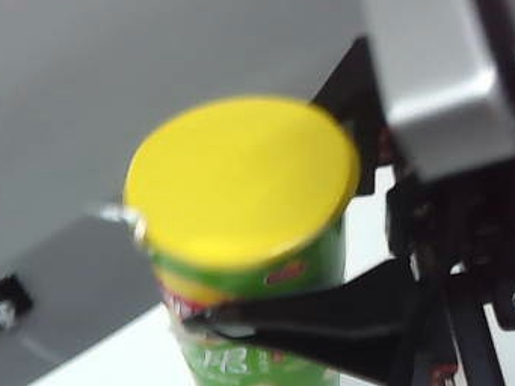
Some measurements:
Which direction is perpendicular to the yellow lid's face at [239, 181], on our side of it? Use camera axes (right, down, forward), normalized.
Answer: x=-0.07, y=-0.63, z=-0.77
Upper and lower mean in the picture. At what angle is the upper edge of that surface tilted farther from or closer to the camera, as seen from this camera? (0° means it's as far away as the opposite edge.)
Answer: Farther by 40°
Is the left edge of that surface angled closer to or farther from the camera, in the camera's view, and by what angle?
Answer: Farther by 7°
